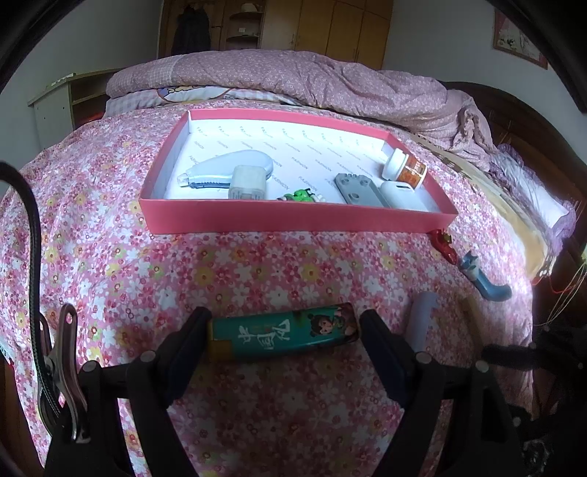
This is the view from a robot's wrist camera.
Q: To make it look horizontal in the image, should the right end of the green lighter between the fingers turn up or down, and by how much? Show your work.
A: Ends: right column 356, row 320; left column 206, row 342
Result: Turn it 8° down
